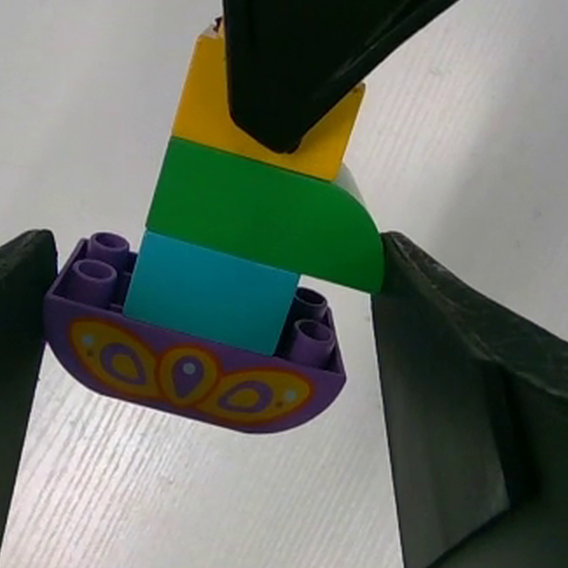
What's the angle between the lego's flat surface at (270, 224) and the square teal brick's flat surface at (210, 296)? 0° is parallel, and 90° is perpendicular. 1°.
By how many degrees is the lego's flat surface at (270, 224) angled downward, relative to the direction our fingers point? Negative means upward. -32
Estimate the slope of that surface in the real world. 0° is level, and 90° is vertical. 36°.
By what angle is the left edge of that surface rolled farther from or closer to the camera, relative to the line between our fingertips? Farther by 3°.
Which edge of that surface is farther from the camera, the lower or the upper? Lower.
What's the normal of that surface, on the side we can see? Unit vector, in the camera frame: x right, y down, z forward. [0.01, 0.47, -0.88]
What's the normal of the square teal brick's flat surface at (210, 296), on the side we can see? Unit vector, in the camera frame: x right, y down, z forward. [0.00, 0.46, -0.89]
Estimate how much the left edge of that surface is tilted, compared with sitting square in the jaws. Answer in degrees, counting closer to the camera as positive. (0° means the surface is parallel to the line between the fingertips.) -4
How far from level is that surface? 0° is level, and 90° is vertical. 35°.
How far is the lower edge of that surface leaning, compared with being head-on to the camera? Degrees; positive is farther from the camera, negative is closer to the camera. 28
